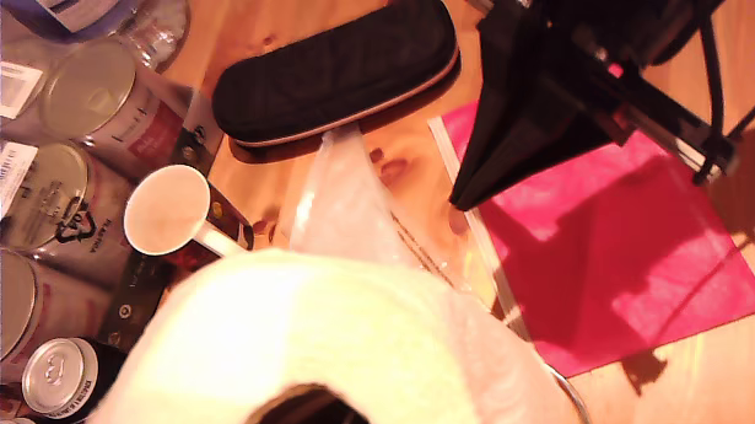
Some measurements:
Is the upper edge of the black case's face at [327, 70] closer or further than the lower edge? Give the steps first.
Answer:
Normal (right, down, forward): (-0.29, -0.41, -0.86)
Result: further
